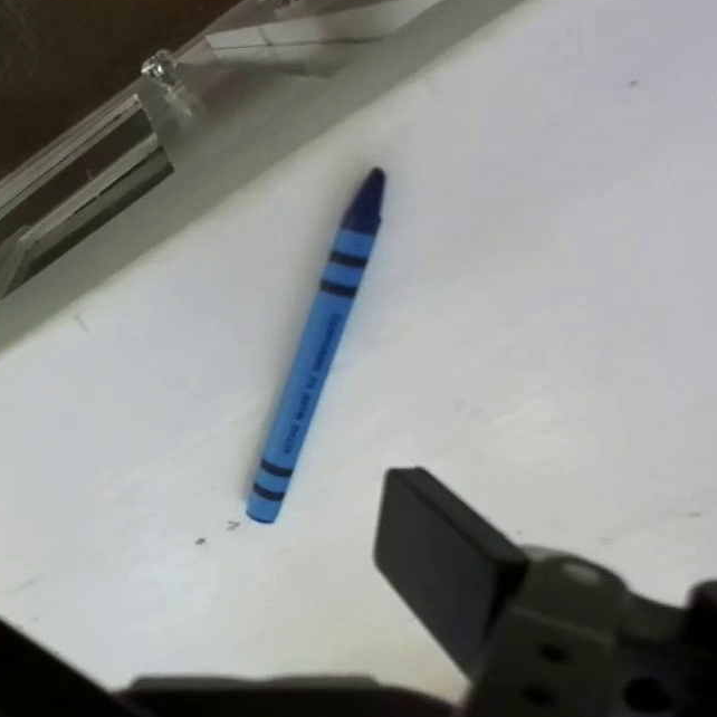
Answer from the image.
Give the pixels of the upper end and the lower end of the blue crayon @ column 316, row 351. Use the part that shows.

column 378, row 169 and column 258, row 521

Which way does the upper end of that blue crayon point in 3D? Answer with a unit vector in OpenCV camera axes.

[0.30, -0.93, -0.22]

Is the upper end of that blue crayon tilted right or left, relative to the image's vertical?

Right

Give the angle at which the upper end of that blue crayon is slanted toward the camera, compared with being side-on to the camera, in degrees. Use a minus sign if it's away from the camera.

14

